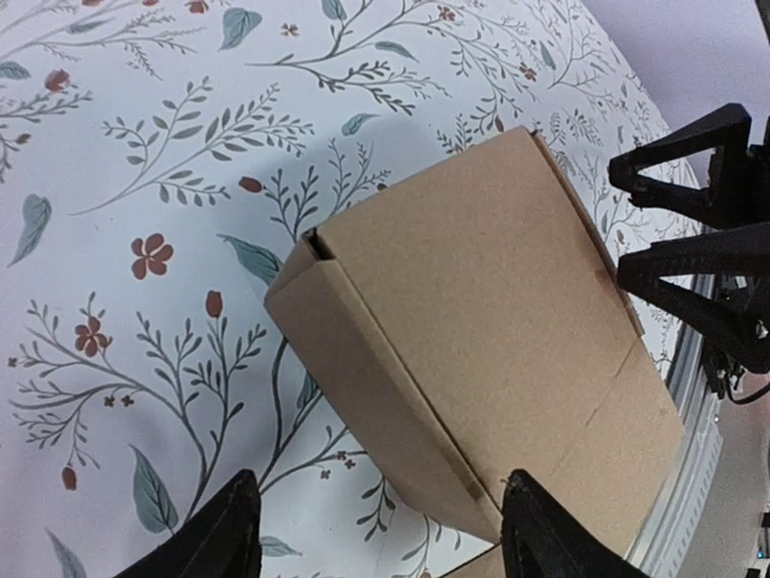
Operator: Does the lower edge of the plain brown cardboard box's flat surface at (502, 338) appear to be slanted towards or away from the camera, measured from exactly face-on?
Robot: Towards the camera
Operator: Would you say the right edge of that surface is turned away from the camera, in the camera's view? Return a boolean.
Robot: True
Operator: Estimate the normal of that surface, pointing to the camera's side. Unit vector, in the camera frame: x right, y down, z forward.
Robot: (0.45, -0.23, -0.86)
